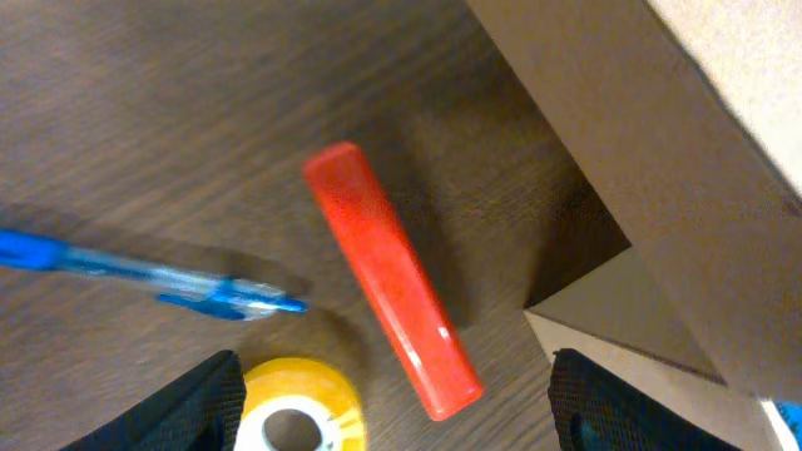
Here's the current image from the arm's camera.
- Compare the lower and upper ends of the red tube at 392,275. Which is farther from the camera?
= lower
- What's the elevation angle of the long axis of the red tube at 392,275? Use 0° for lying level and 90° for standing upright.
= 6°
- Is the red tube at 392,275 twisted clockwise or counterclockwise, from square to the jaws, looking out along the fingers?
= counterclockwise
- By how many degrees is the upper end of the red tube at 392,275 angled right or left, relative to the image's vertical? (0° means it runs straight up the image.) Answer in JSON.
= {"direction": "left", "degrees": 28}
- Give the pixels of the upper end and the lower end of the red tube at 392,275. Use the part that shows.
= 326,149 and 461,409
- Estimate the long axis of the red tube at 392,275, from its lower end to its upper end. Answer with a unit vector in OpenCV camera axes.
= [-0.45, -0.88, -0.14]
